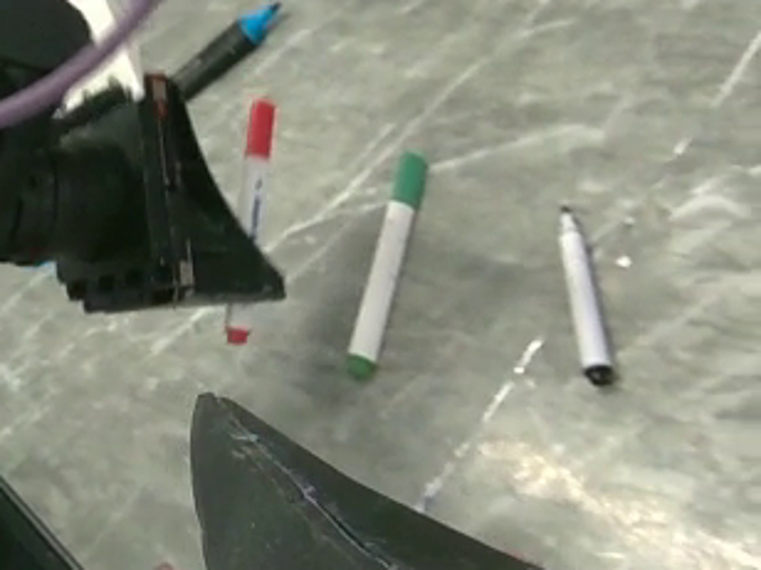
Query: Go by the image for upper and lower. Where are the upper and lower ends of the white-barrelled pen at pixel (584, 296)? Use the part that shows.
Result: (566, 207) and (601, 386)
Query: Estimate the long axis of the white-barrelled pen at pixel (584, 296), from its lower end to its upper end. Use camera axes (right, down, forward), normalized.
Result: (-0.04, -0.79, 0.61)
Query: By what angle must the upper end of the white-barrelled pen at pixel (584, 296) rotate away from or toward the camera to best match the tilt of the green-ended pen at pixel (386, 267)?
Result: turn it 7 deg toward the camera
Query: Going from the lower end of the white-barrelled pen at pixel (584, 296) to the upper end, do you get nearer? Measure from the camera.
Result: no
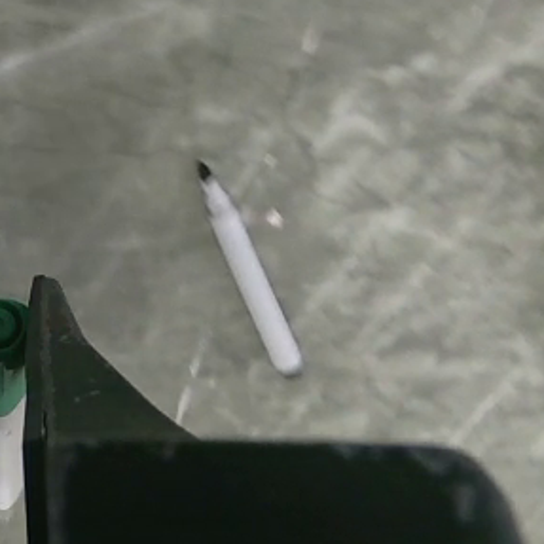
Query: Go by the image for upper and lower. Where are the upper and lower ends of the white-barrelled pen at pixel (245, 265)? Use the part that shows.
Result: (198, 161) and (294, 375)
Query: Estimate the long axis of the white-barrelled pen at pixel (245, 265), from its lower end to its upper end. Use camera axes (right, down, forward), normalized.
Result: (-0.31, -0.76, -0.57)
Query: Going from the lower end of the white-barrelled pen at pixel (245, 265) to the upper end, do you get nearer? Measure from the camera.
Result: yes
